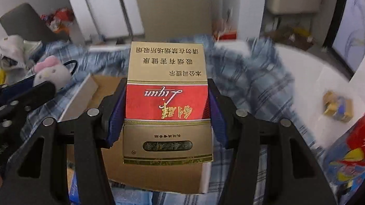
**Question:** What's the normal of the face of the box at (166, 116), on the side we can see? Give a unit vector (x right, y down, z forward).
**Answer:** [0.15, -0.04, -0.99]

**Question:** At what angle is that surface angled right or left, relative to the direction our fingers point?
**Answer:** 3° right.

